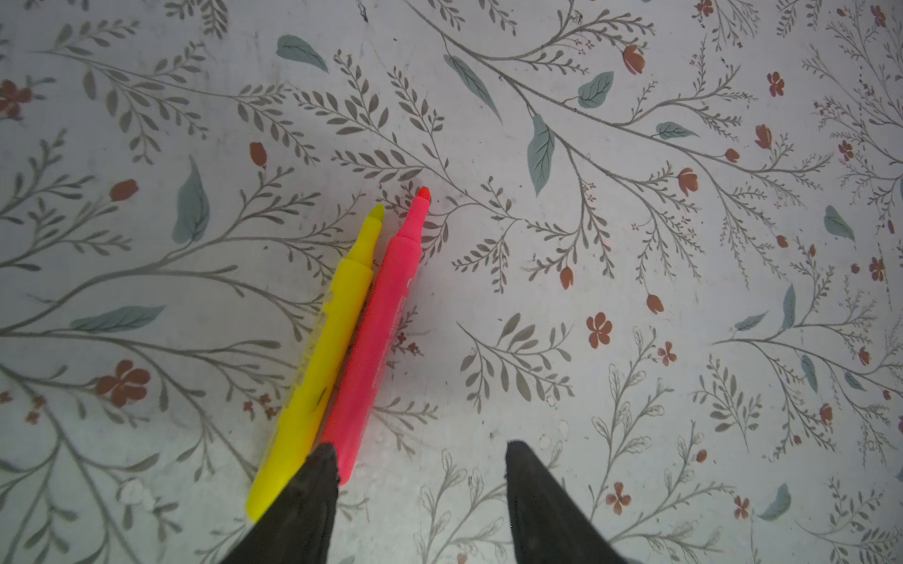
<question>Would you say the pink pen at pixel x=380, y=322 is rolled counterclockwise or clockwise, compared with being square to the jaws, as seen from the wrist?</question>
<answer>Clockwise.</answer>
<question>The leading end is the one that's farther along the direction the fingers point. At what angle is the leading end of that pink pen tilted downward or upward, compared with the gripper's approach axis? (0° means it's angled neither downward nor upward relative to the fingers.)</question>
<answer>Upward by 53°.</answer>
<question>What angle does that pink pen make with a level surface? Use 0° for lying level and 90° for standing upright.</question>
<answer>1°.</answer>
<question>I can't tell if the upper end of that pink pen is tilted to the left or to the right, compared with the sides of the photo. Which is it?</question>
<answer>To the right.</answer>
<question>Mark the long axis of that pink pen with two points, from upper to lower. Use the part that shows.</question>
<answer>x=425, y=187 and x=327, y=480</answer>
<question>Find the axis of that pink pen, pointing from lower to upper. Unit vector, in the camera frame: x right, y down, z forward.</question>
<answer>[0.30, -0.94, 0.18]</answer>
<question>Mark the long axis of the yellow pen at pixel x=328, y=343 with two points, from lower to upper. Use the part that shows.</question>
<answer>x=262, y=523 and x=379, y=204</answer>
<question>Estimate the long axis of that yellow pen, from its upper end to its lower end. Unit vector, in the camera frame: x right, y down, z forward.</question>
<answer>[-0.30, 0.93, -0.22]</answer>
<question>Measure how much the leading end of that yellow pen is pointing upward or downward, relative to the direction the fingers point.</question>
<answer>Upward by 51°.</answer>
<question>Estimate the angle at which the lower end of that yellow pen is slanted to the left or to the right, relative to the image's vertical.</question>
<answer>To the left by 20°.</answer>
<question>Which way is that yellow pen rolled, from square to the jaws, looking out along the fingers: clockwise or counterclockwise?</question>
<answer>Clockwise.</answer>
